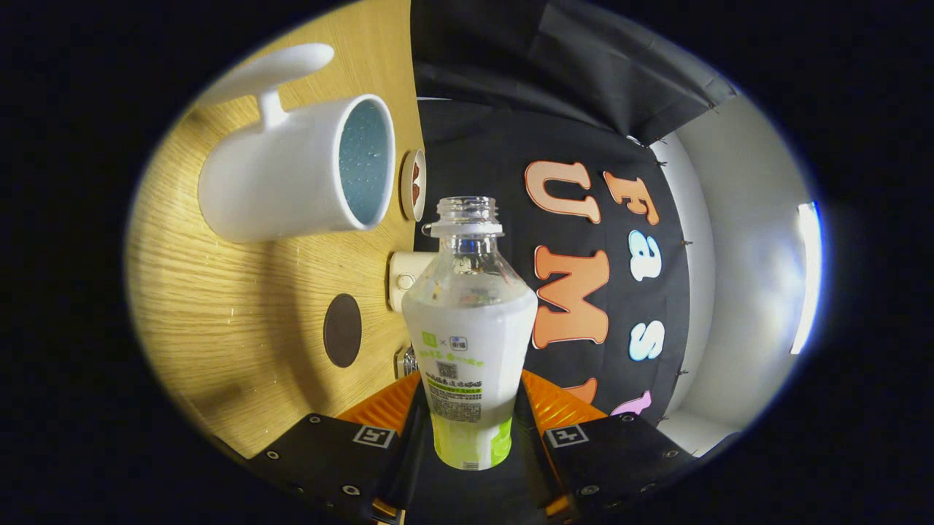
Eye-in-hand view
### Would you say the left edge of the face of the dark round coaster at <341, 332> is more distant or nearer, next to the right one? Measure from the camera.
Nearer

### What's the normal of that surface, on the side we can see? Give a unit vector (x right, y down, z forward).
[1.00, 0.04, 0.03]

